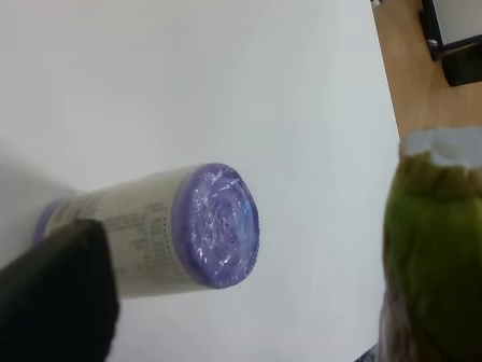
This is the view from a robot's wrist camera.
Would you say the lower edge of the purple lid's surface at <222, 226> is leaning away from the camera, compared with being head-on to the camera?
No.

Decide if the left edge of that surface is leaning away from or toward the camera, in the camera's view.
Toward.

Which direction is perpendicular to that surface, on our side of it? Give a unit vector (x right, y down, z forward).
[0.76, -0.18, -0.62]

